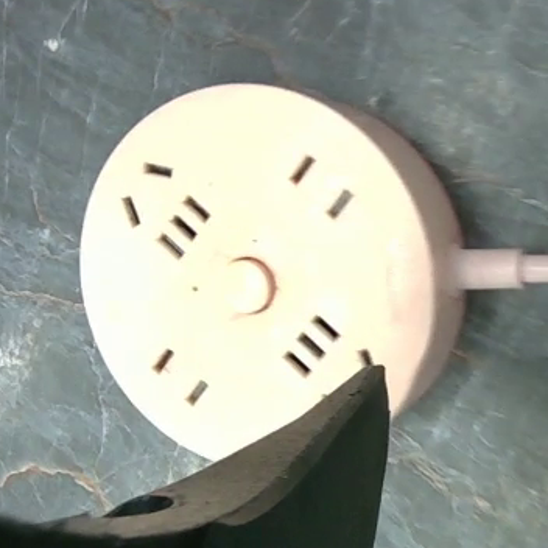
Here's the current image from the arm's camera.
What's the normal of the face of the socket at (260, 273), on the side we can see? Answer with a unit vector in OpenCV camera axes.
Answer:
(-0.50, 0.11, -0.86)
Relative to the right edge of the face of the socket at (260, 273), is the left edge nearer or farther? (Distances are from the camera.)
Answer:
Farther.
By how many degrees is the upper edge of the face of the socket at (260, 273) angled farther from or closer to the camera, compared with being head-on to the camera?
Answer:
Closer by 7°.
